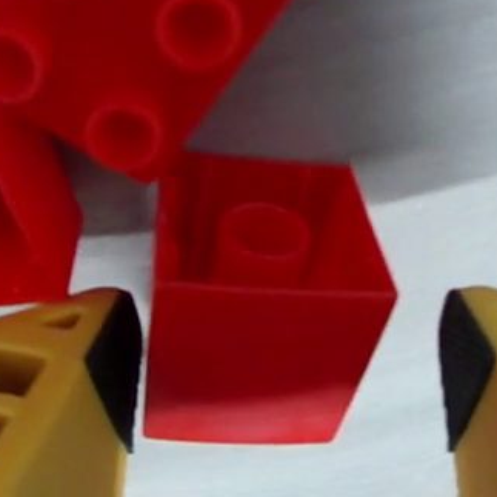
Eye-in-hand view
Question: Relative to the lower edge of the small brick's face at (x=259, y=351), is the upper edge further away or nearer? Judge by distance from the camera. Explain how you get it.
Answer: Normal (right, down, forward): [0.07, 0.62, -0.78]
Result: nearer

